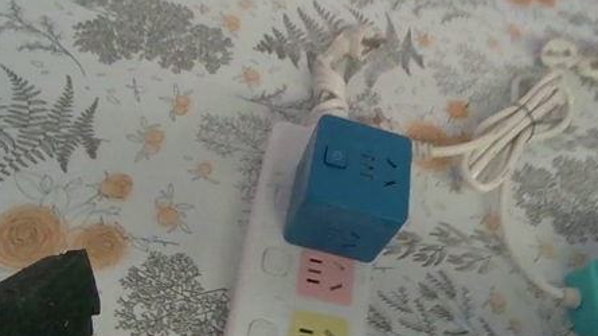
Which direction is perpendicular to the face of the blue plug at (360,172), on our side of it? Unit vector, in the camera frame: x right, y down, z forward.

x=0.23, y=-0.47, z=-0.85

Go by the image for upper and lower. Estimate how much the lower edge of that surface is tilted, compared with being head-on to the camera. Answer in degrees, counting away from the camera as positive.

-29

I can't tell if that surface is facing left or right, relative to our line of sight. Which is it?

Right.

